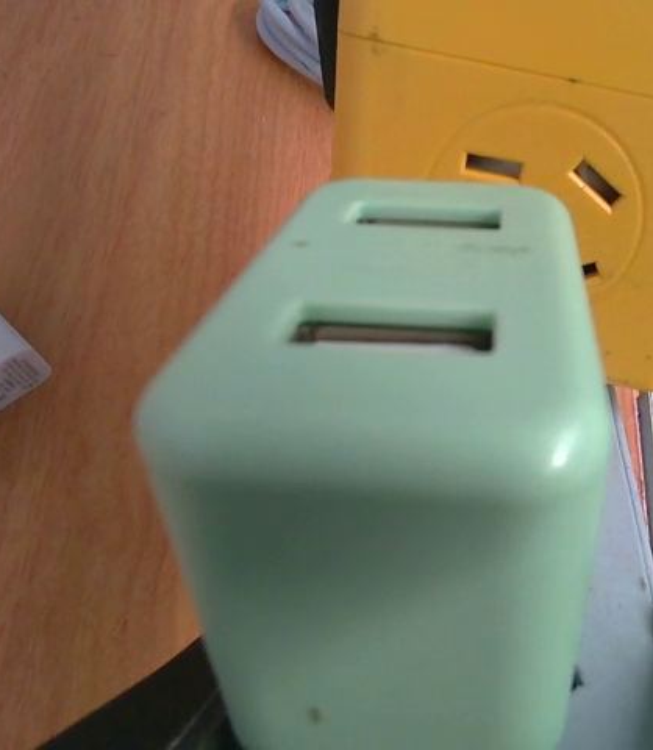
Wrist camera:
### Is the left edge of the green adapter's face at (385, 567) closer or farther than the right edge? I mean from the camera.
Farther

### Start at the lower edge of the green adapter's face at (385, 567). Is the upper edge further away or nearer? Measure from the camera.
Nearer

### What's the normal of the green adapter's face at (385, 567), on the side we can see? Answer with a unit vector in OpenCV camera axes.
[-0.22, 0.60, -0.77]

